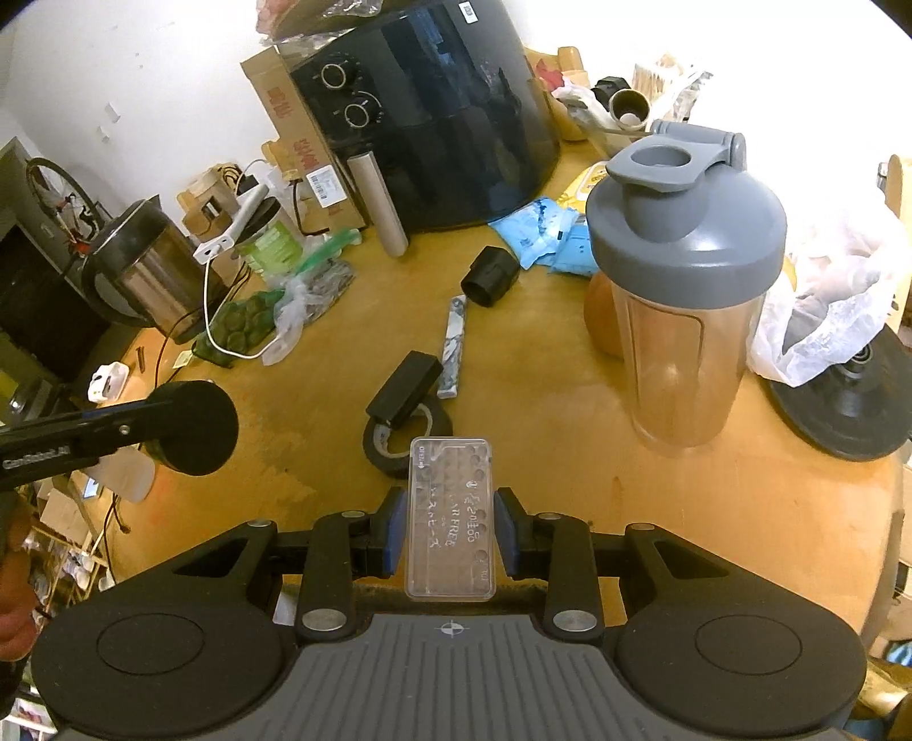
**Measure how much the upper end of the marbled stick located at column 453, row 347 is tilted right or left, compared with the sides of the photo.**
right by 7 degrees

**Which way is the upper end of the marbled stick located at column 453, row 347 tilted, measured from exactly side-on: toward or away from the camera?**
away

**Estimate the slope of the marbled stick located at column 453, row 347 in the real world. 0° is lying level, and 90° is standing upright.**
1 degree

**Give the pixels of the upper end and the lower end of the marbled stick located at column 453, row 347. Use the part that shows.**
column 460, row 294 and column 446, row 399

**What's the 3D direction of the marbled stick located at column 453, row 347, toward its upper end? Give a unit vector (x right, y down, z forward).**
(0.09, -0.78, 0.61)

